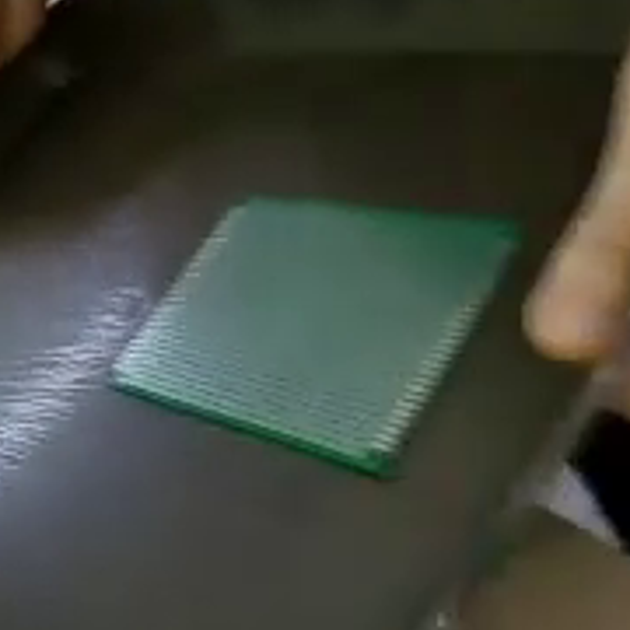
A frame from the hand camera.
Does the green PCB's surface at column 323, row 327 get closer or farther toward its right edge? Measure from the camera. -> Closer.
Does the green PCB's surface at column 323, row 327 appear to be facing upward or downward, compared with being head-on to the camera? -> Upward.
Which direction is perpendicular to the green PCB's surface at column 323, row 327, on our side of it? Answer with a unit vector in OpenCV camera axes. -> x=-0.49, y=-0.65, z=-0.58
